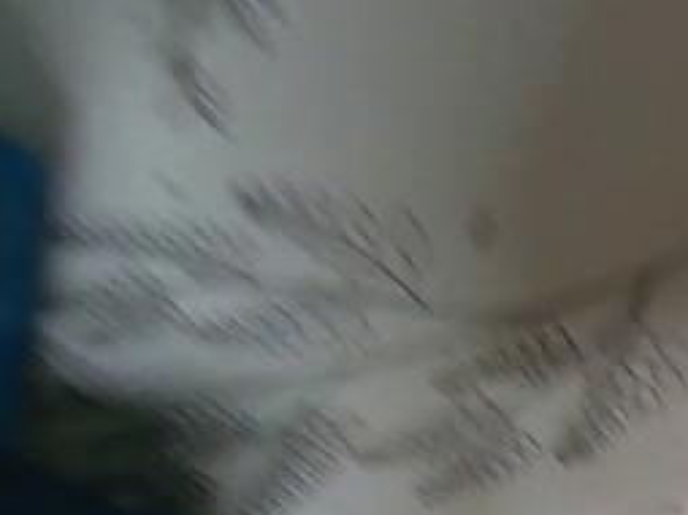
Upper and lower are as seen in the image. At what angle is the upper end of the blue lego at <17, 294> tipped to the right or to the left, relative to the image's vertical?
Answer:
to the right by 3 deg
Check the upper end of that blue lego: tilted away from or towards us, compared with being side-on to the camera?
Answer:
towards us
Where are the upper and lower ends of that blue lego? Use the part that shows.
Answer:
<26, 142> and <8, 445>
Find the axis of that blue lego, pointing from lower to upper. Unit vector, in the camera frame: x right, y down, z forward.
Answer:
x=0.18, y=-0.85, z=-0.49
